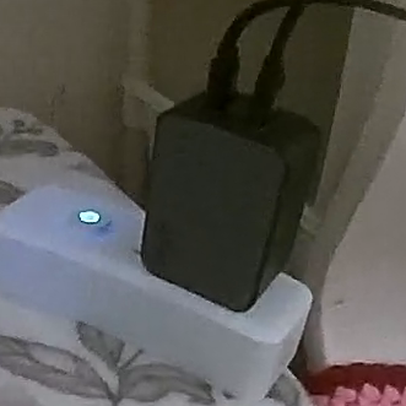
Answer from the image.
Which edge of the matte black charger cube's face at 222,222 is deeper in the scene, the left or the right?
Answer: left
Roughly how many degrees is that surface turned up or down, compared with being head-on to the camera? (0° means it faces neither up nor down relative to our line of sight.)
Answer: 26° down
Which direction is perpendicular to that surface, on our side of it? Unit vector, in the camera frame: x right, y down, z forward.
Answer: [-0.36, 0.40, -0.84]
